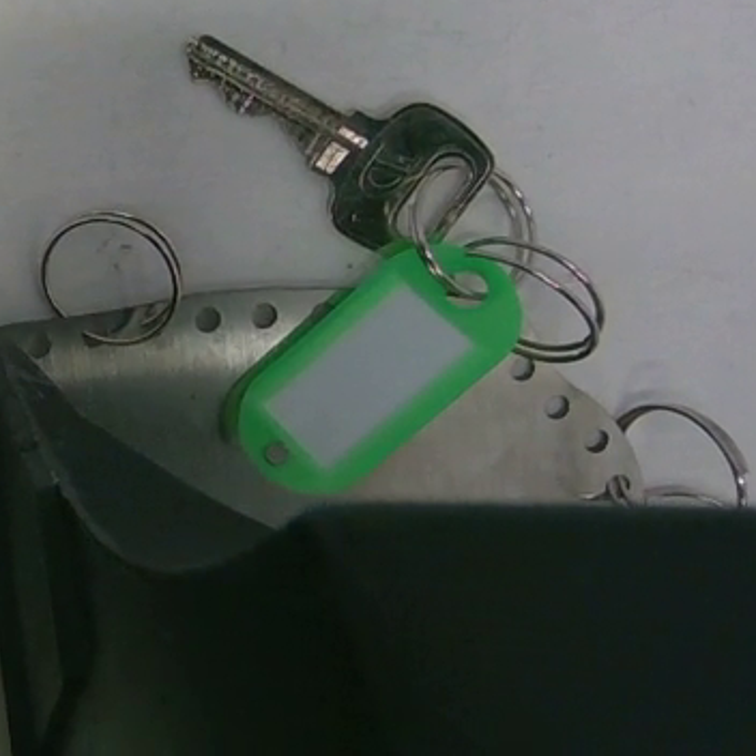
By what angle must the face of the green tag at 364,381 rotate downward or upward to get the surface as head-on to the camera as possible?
Turn it 8 degrees down.
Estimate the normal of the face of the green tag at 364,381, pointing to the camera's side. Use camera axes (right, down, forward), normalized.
(0.06, -0.14, -0.99)
